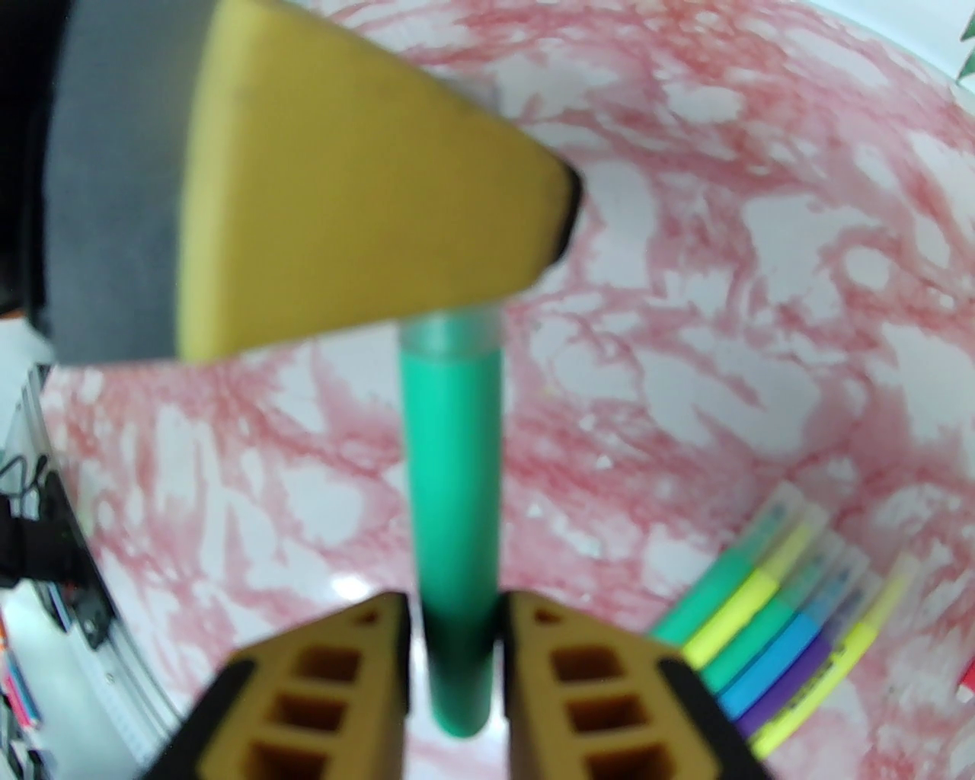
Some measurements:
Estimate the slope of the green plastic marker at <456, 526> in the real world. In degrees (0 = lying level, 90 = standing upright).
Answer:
29 deg
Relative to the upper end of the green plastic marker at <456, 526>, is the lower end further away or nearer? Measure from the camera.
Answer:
further away
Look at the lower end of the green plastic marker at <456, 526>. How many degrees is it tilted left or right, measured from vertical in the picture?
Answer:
right by 1 deg
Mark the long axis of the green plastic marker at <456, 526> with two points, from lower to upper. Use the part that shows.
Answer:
<461, 736> and <451, 305>
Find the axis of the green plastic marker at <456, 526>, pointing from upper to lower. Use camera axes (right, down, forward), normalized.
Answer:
x=0.00, y=0.97, z=0.26
